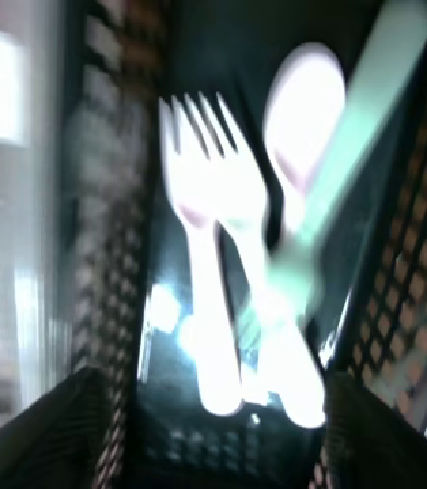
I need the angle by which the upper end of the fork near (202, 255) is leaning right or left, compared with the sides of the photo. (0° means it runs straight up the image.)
left by 9°
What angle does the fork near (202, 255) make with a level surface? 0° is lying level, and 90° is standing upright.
0°
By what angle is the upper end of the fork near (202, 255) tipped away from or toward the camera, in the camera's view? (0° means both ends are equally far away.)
toward by 23°
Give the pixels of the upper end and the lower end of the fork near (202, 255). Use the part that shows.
(177, 97) and (227, 415)
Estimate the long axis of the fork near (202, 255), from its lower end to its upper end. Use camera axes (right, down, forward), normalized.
[-0.14, -0.94, -0.32]
